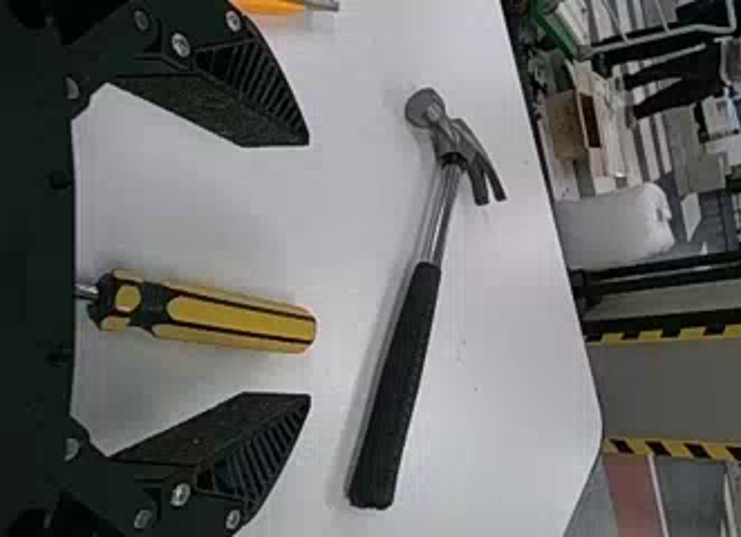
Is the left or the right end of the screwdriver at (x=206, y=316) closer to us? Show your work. Ends: right (x=316, y=335); left (x=72, y=294)
Axis, left to right (right, down, forward): x=0.76, y=0.24, z=0.61
Result: left
